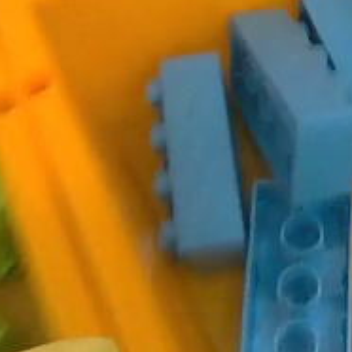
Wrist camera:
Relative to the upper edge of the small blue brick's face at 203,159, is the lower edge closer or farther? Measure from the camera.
closer
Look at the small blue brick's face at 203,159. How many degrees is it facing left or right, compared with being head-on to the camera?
8° left
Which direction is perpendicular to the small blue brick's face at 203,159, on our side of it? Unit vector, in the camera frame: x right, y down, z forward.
(-0.16, -0.36, -0.92)
